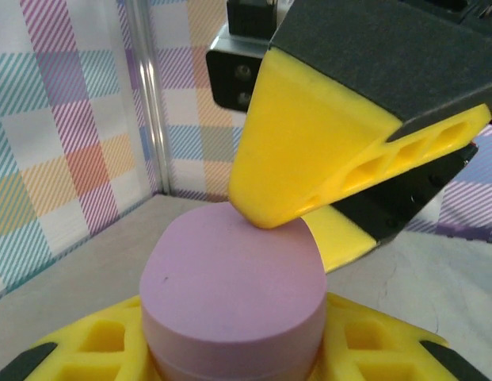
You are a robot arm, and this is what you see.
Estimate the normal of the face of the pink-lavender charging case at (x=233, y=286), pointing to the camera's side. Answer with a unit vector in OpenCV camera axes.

[0.03, -0.89, -0.46]

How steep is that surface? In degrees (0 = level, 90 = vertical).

6°.

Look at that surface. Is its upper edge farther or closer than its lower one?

Farther.

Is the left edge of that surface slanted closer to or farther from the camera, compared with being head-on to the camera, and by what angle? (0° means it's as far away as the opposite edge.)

1° closer.

